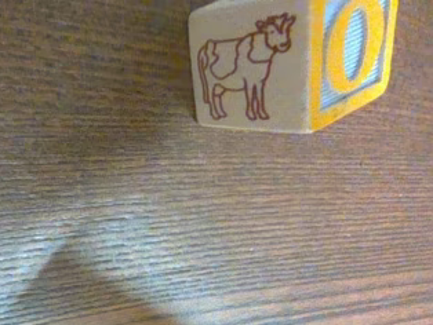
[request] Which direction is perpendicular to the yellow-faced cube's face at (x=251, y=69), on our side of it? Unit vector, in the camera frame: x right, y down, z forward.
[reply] x=-0.62, y=0.29, z=-0.73
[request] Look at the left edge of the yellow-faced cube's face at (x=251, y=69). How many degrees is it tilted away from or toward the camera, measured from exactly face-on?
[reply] 36° away from the camera
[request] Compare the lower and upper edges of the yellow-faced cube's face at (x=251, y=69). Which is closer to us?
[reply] the upper edge
